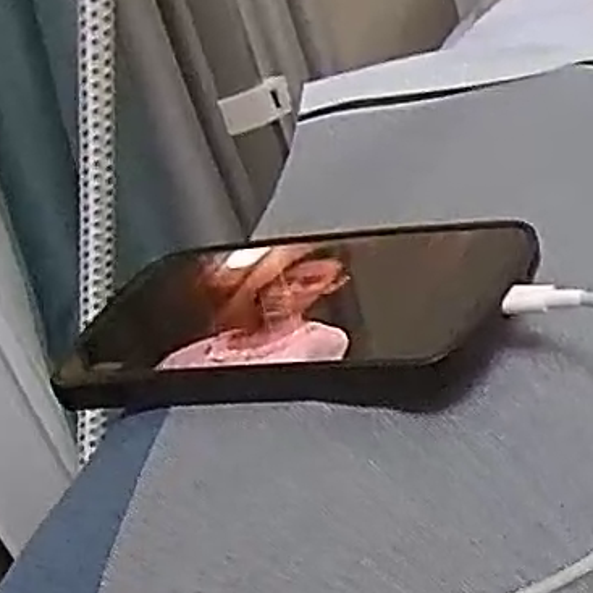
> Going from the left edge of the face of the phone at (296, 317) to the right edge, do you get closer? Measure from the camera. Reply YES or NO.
YES
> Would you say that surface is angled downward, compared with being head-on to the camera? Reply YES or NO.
NO
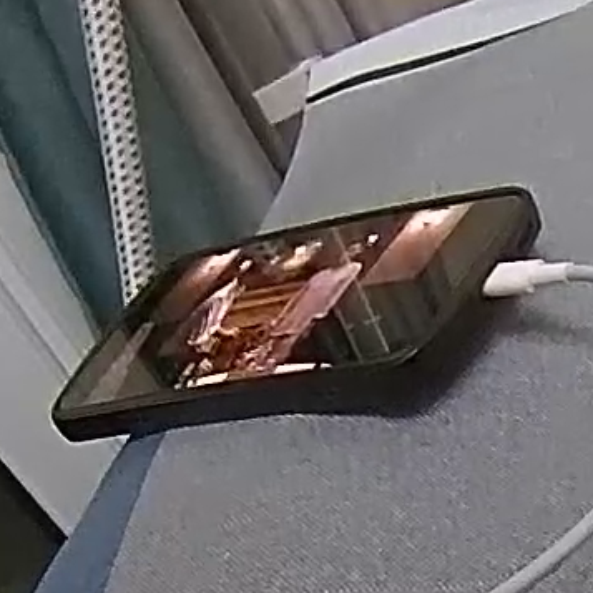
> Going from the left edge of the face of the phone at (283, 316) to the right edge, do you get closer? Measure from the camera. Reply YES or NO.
YES
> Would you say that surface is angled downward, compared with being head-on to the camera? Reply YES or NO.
NO
